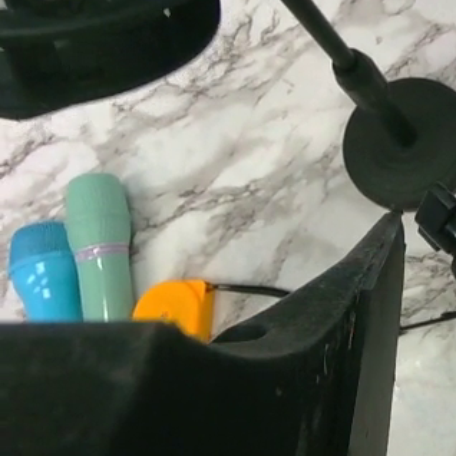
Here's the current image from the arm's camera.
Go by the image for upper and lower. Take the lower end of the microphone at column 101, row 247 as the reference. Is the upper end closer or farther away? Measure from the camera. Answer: farther away
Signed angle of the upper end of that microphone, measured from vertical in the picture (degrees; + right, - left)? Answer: -8
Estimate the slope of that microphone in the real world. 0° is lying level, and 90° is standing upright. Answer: 5°
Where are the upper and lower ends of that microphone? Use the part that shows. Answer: column 91, row 173 and column 111, row 322
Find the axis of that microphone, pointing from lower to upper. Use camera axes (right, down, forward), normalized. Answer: [-0.19, -0.96, 0.22]
